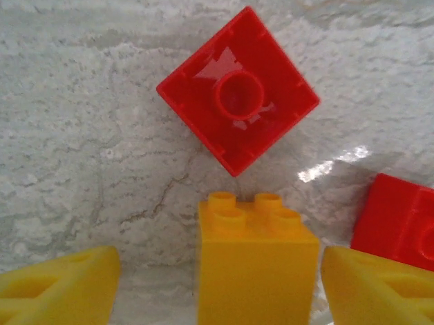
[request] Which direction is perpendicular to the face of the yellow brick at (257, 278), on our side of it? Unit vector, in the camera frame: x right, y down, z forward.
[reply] (0.11, 0.20, -0.97)
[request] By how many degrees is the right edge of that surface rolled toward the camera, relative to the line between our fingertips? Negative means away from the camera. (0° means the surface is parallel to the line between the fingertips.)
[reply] -7
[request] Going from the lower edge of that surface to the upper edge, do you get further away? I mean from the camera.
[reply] no
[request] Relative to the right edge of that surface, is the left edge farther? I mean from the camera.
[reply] no
